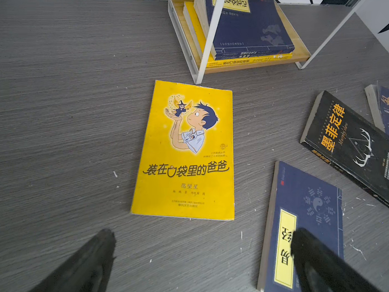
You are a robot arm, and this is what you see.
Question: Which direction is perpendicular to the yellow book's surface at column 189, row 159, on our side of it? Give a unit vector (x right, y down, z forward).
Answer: x=0.15, y=-0.37, z=-0.92

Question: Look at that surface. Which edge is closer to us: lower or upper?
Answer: The lower edge

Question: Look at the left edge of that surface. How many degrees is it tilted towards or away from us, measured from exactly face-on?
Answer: 8° towards us

